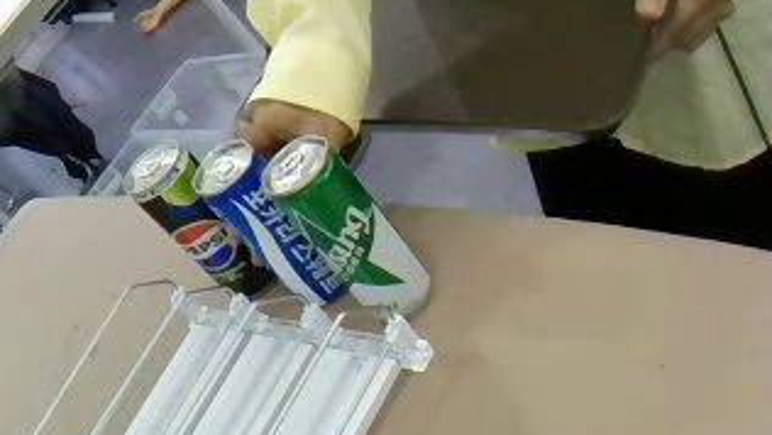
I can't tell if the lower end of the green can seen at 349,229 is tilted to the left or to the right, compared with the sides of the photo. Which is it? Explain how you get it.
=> Ends: lower 413,312; upper 281,150
Result: To the right.
